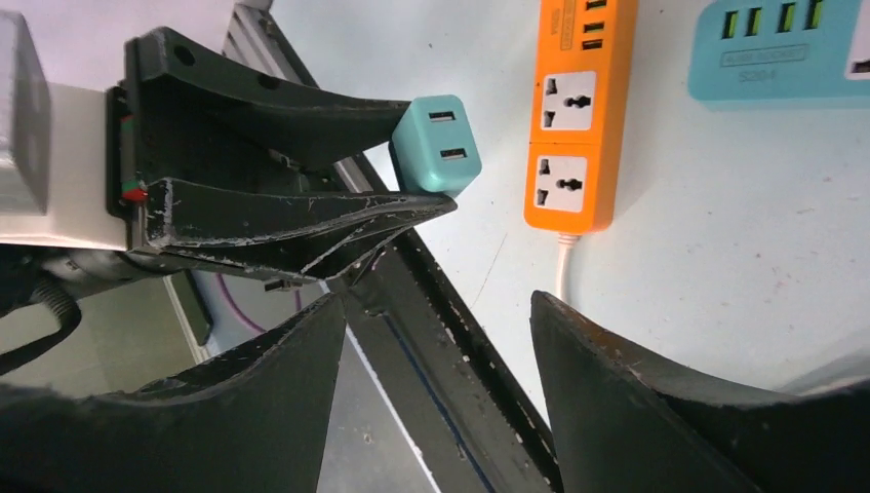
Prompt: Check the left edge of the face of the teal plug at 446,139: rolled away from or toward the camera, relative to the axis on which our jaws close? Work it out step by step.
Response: Normal (right, down, forward): x=0.31, y=-0.20, z=-0.93
Line between the fingertips: x=1.00, y=0.00, z=-0.01
Result: toward the camera

